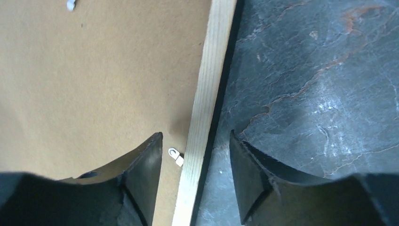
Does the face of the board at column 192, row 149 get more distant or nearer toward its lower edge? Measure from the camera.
More distant
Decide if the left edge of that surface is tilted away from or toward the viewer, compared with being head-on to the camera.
Away
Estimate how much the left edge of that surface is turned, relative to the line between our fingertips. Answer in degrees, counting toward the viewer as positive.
-18
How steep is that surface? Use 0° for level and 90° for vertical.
4°
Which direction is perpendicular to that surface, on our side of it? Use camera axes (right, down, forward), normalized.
x=-0.31, y=0.28, z=-0.91
